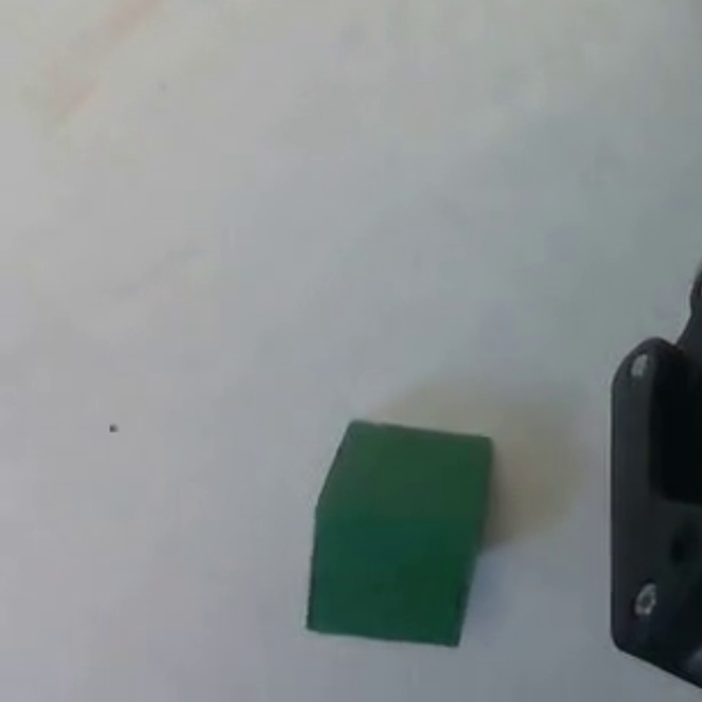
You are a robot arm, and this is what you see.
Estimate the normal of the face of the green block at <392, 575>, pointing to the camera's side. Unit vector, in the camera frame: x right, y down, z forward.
[-0.16, 0.47, -0.87]
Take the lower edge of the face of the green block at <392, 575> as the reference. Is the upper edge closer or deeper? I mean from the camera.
closer
